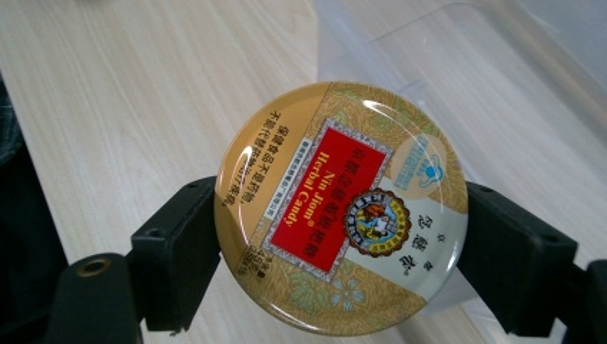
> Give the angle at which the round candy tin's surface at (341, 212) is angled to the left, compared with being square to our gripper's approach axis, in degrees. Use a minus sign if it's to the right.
2
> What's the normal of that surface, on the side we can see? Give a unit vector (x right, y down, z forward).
x=-0.02, y=-0.12, z=-0.99
